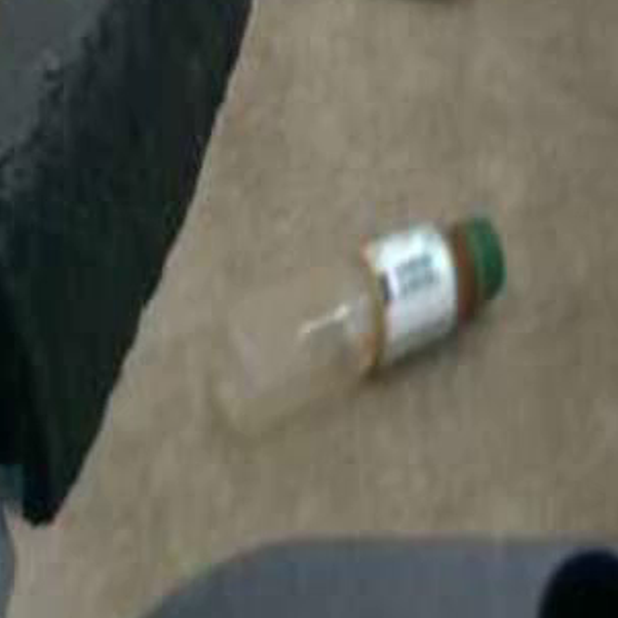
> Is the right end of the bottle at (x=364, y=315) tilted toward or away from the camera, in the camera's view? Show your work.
Ends: right (x=502, y=249); left (x=213, y=386)
Axis, left to right (right, down, forward): x=0.91, y=-0.28, z=0.30
Result: away
